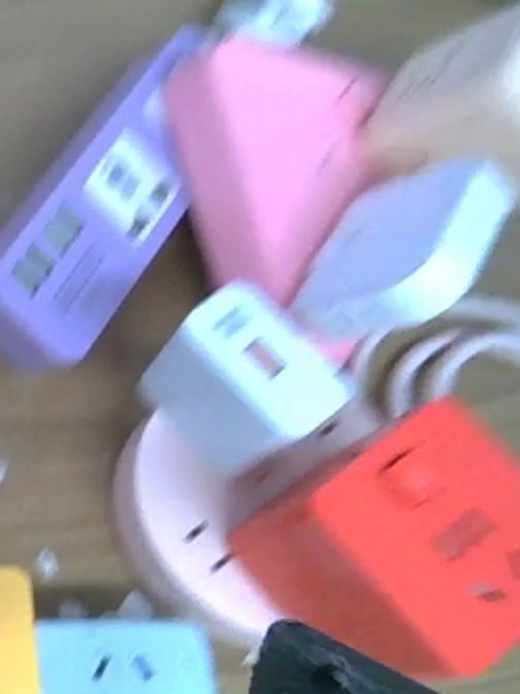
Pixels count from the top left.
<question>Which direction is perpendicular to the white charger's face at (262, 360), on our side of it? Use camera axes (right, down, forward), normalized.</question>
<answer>[0.41, -0.42, -0.81]</answer>
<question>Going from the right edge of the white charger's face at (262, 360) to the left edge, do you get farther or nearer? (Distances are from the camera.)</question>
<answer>nearer</answer>
